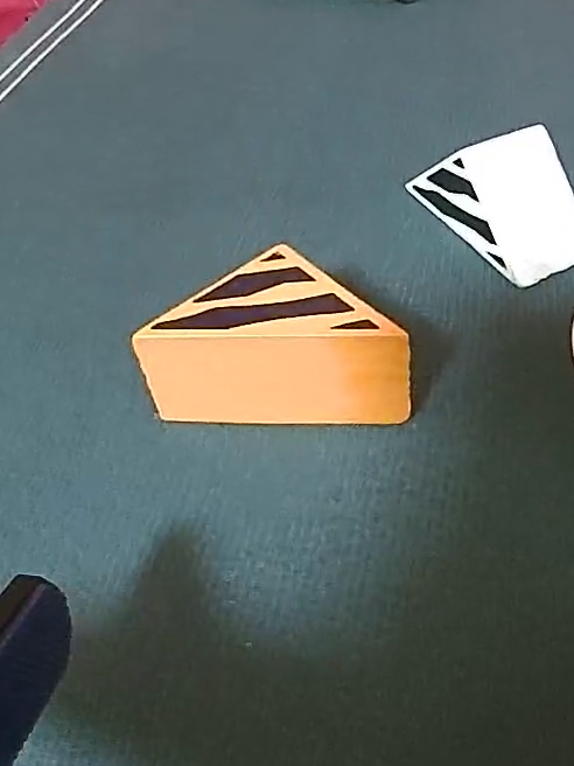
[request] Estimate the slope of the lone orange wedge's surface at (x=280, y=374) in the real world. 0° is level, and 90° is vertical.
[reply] 89°
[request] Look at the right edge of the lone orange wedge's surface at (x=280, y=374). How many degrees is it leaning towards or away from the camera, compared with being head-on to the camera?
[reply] Towards by 9°
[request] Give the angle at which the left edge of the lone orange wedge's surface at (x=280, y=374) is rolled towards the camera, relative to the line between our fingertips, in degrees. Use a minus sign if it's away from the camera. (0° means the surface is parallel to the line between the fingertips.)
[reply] -2
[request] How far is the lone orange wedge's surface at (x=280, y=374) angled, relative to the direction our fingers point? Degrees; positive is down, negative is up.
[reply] 32
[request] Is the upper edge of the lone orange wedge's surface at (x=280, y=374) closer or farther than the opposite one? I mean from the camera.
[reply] Closer
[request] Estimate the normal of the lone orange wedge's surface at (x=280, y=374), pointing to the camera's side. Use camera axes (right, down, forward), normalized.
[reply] x=-0.10, y=0.75, z=-0.66
